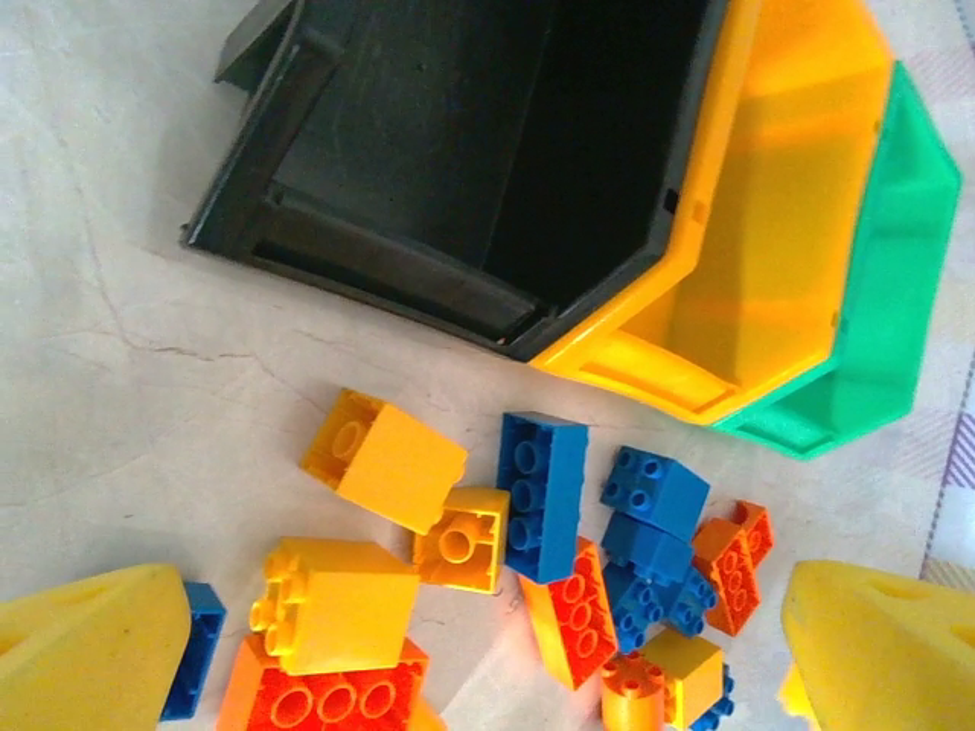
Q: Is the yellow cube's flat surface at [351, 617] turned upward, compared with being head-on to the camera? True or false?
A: False
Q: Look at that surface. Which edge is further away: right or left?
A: Right
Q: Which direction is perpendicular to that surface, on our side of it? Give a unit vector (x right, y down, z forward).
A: [0.59, 0.09, -0.80]
